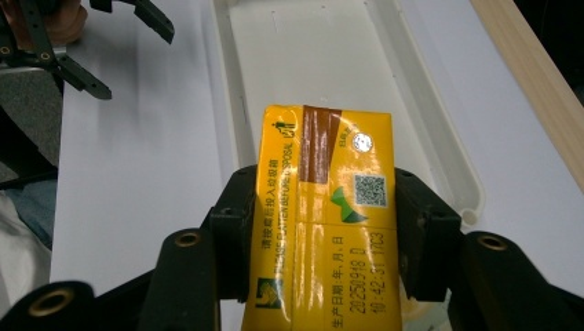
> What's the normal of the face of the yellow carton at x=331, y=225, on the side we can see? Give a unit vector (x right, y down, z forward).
[0.00, -0.36, -0.93]
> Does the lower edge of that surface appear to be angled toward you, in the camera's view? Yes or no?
Yes
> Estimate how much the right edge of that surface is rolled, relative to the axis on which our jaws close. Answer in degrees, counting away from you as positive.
-1
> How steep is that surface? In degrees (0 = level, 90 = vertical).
3°
